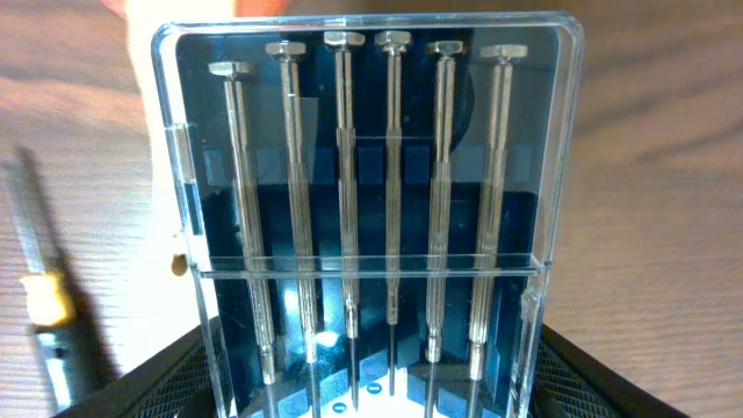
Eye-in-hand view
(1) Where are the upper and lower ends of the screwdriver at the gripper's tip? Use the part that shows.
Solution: (393, 30) and (392, 394)
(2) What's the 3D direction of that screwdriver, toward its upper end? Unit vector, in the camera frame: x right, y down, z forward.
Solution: [-0.02, -0.94, -0.34]
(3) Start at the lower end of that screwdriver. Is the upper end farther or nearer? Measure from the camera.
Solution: Nearer
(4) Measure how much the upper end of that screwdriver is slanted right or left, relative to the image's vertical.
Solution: 0 degrees
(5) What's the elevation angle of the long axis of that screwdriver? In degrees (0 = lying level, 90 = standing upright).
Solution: 4 degrees
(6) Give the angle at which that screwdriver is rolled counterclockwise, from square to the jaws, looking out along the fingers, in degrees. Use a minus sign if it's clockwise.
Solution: 1
